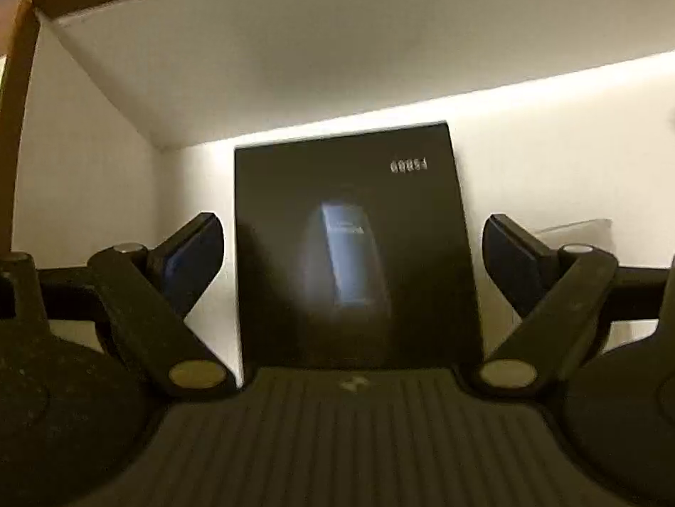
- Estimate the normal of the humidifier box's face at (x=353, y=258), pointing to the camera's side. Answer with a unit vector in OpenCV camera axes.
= [-0.07, -0.20, -0.98]
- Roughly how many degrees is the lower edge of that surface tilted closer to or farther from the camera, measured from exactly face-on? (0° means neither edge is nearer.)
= 11° closer to the camera
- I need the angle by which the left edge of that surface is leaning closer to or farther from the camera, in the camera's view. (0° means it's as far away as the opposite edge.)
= 3° farther from the camera
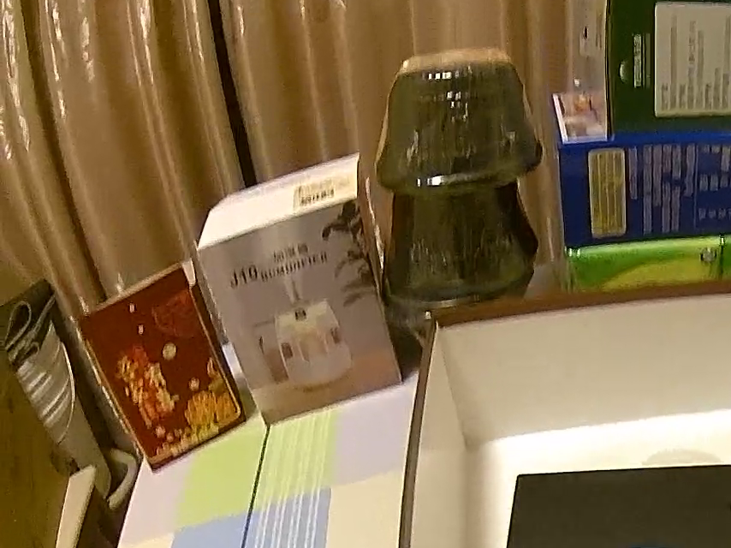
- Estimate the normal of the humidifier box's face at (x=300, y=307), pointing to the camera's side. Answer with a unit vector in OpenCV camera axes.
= [0.02, 0.40, -0.92]
